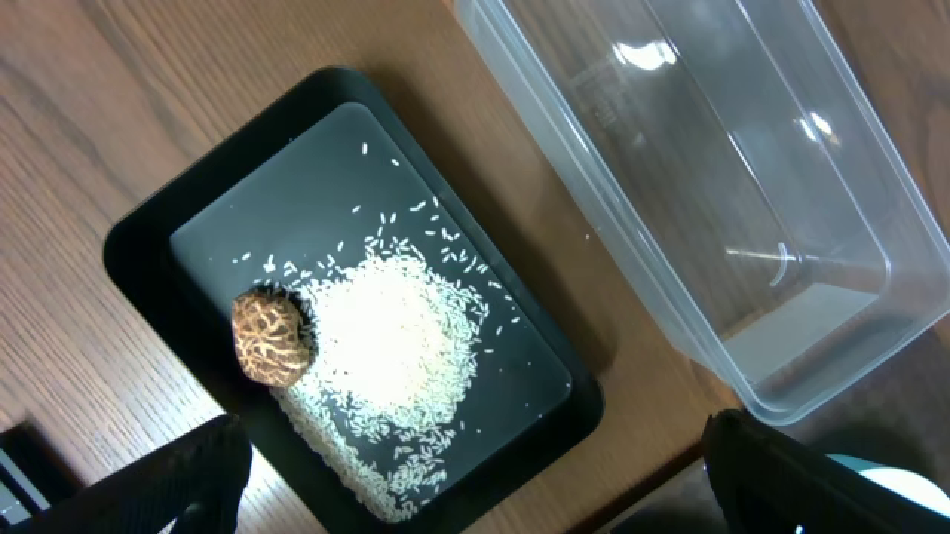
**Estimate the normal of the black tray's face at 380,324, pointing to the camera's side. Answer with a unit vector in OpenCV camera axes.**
x=0.06, y=0.07, z=-1.00

